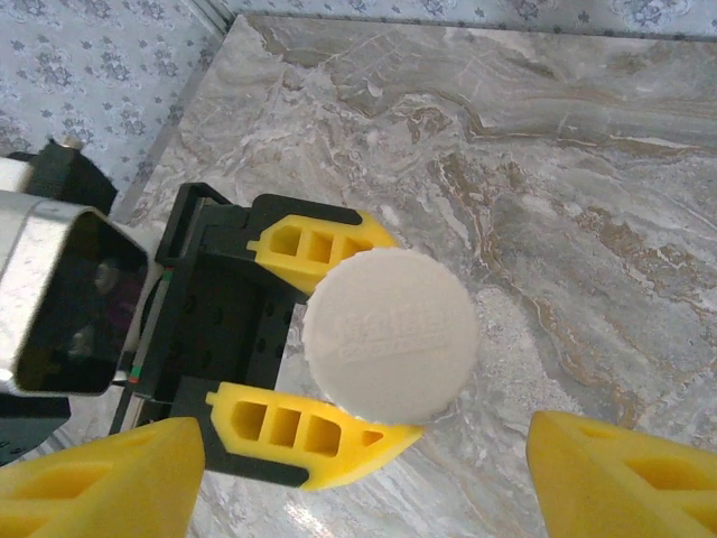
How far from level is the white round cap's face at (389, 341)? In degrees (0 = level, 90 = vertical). 25°
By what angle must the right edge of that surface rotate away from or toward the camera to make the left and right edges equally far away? turn it 4° toward the camera
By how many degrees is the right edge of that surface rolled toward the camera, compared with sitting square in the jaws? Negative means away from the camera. -1
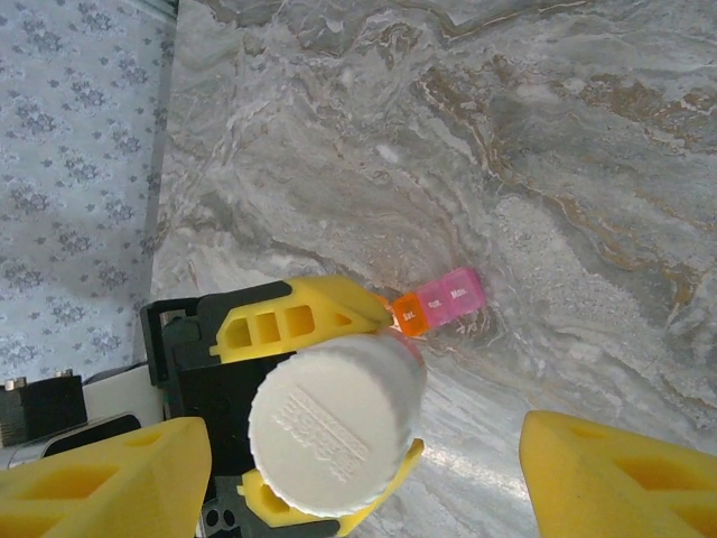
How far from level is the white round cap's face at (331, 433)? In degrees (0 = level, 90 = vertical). 24°
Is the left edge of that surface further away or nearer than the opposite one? further away
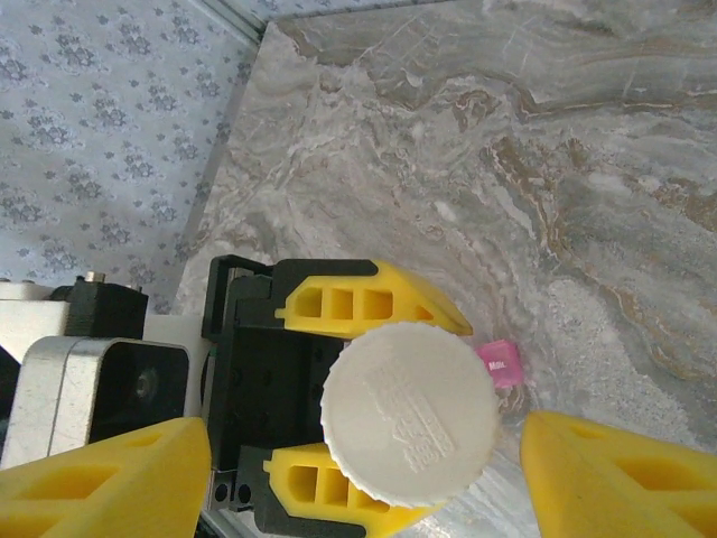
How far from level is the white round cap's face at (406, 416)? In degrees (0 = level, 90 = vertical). 25°
